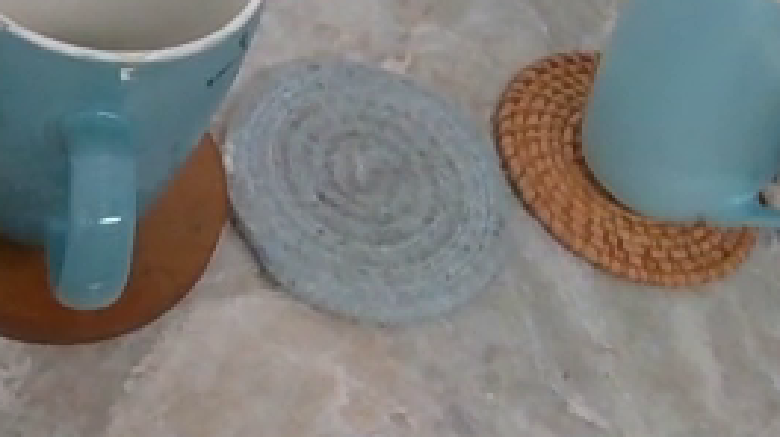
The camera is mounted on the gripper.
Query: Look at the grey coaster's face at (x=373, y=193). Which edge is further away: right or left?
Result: right
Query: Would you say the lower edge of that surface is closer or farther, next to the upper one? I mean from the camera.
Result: closer
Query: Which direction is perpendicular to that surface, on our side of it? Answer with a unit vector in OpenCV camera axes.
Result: (0.34, -0.56, -0.76)
